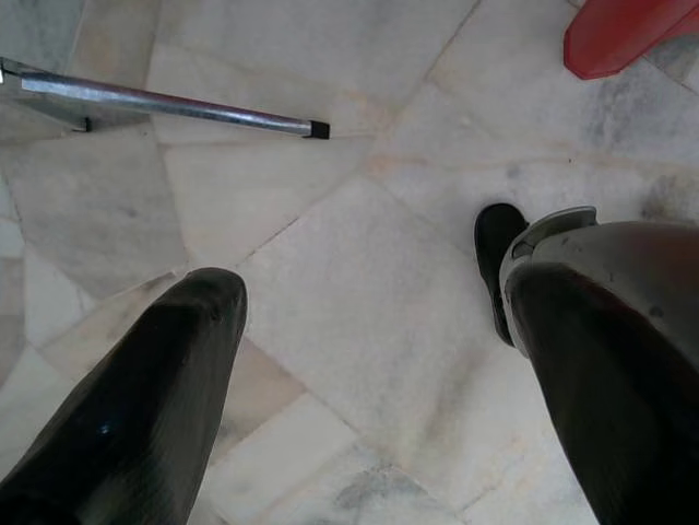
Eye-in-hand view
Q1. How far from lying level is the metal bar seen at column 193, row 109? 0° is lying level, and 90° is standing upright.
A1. 57°.

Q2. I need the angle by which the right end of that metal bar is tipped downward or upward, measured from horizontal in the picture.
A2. 9° downward.

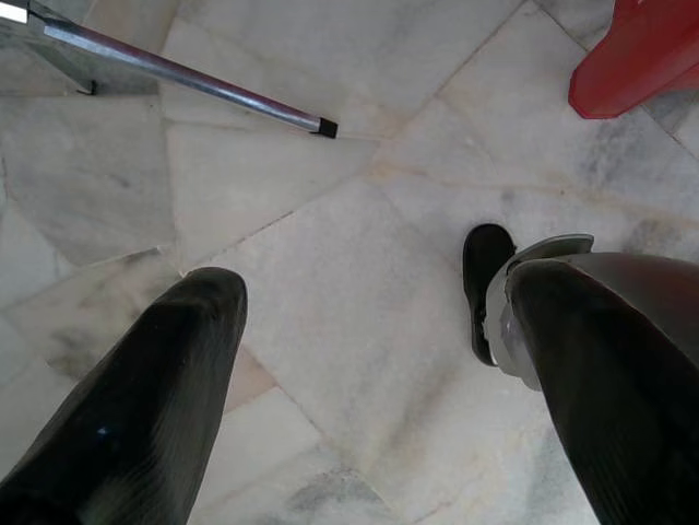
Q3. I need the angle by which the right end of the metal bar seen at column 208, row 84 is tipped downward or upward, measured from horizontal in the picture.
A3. 21° downward.

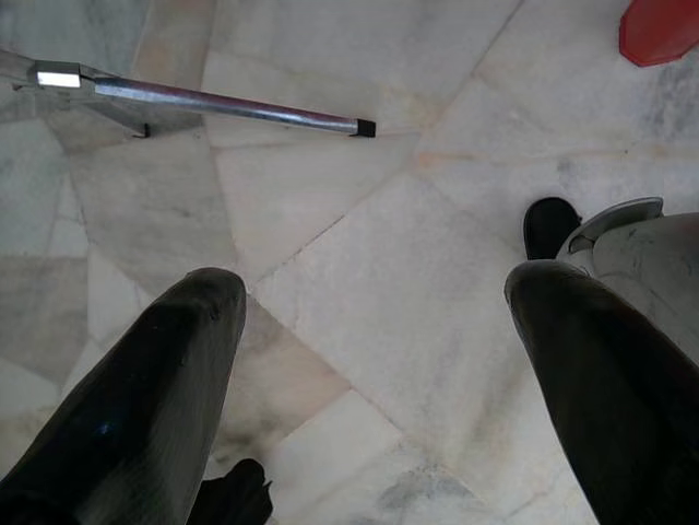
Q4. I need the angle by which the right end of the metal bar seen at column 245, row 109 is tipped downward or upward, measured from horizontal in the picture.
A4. 9° downward.

